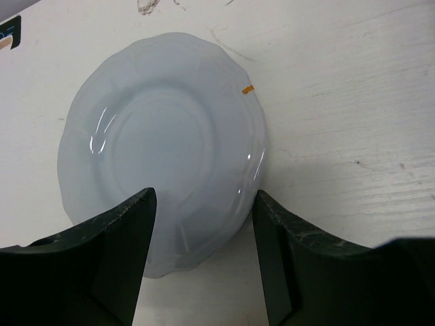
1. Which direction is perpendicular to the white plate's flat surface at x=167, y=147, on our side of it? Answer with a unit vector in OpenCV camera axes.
[-0.37, -0.09, -0.92]
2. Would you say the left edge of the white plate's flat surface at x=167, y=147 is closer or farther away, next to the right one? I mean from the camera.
Farther away
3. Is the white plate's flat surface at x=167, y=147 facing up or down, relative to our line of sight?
Up
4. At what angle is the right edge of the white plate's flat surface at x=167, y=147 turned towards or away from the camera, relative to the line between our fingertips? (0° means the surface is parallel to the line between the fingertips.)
Towards by 22°
